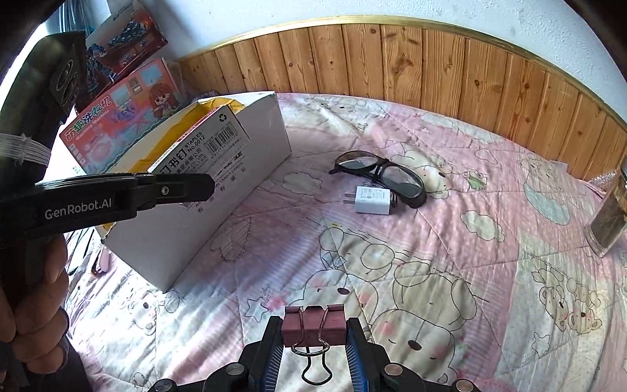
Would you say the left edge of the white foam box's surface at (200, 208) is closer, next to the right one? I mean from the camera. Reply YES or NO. YES
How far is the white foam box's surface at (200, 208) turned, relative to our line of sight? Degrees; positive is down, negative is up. 19
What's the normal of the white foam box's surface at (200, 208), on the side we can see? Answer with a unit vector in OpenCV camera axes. [0.84, 0.28, -0.46]
